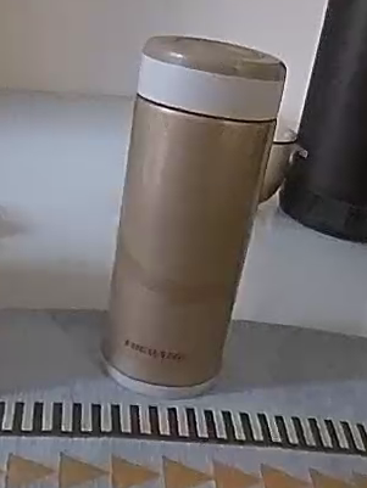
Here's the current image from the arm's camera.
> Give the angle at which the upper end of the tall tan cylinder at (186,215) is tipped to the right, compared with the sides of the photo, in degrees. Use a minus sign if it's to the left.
10
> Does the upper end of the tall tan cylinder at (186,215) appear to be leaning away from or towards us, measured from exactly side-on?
Towards
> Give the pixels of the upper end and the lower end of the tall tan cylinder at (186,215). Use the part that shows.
(215,40) and (156,393)
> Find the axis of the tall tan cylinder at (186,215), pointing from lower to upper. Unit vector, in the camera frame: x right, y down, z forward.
(0.16, -0.90, -0.40)
